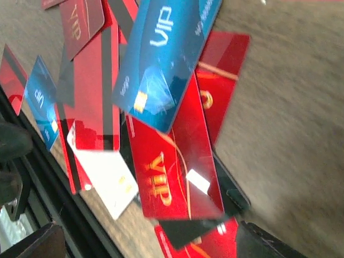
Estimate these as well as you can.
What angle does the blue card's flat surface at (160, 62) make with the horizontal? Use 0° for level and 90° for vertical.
1°
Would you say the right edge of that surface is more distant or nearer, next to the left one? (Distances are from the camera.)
nearer
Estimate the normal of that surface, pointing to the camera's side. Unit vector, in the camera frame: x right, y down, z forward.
(-0.58, -0.03, -0.81)
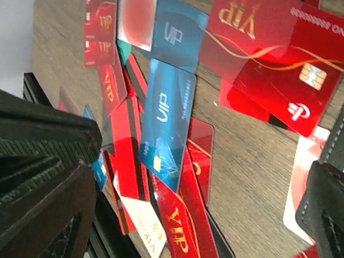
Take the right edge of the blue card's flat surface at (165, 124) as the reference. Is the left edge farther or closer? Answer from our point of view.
farther
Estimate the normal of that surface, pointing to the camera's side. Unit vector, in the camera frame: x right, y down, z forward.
(-0.81, 0.13, -0.58)
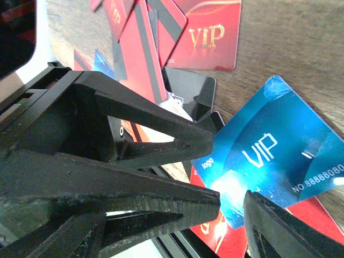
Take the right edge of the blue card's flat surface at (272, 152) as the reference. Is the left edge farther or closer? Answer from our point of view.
farther
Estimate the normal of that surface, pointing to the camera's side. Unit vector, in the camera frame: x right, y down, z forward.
(-0.78, 0.17, -0.61)
